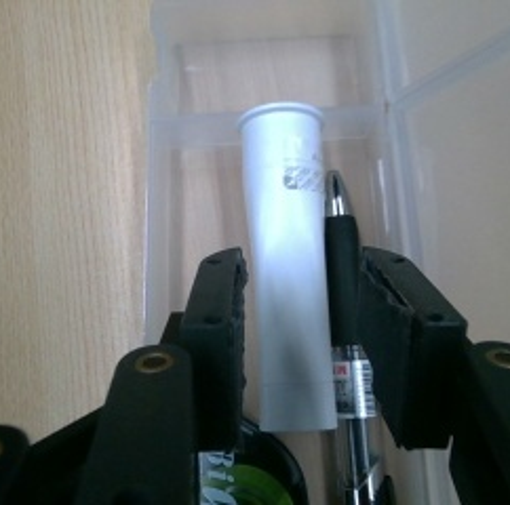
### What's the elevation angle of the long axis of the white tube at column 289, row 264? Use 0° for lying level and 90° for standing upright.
4 degrees

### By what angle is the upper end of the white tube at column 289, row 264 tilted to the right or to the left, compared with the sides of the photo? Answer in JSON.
{"direction": "left", "degrees": 3}

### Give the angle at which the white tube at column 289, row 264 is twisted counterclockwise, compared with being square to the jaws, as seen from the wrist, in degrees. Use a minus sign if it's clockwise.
3

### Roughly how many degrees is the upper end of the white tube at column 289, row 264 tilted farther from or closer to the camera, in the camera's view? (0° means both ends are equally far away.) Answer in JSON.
{"direction": "farther", "degrees": 8}

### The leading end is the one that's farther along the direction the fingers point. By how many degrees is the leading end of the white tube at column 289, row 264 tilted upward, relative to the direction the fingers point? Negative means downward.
64

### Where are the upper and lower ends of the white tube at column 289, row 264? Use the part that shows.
column 280, row 103 and column 298, row 429

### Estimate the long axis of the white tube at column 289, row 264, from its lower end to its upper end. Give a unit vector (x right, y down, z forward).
[-0.04, -0.99, 0.15]

